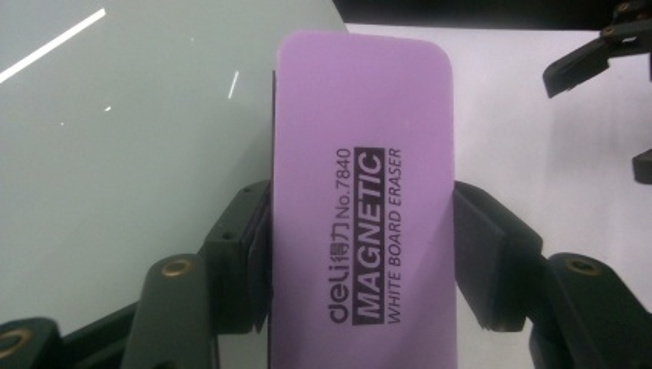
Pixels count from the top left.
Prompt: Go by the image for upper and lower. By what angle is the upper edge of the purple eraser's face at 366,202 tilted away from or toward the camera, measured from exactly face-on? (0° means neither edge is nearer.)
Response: 4 degrees away.

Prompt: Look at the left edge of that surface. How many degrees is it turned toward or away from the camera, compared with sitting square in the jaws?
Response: 6 degrees toward.

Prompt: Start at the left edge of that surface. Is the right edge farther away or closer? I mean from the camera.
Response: Farther away.

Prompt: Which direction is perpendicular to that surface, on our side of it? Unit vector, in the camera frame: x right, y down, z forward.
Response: x=0.11, y=-0.12, z=-0.99

